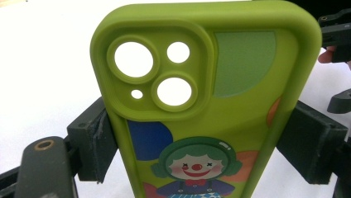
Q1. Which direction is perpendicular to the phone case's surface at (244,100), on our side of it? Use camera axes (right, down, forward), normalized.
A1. x=0.02, y=0.53, z=-0.85

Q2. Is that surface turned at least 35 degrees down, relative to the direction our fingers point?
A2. No.

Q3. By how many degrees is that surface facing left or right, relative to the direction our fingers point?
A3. 1 degree right.

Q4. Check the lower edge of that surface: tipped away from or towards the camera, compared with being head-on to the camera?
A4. Away.

